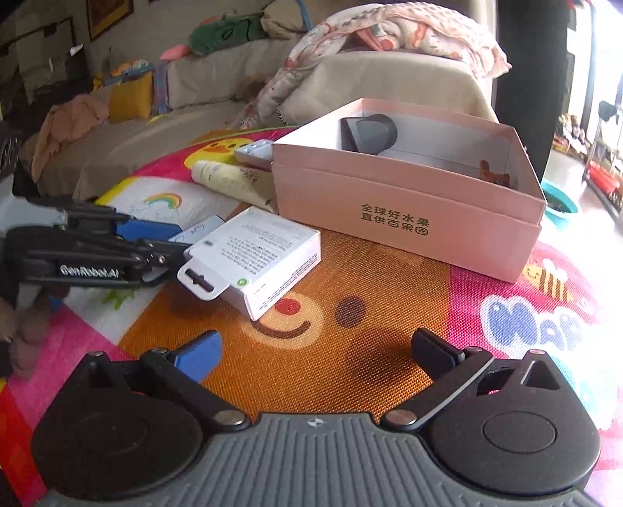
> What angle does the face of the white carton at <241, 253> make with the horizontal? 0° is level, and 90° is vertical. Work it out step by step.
Normal (right, down, forward): x=-0.06, y=-0.76, z=-0.64
Up: x=-0.06, y=-0.75, z=-0.65
Result: 1°
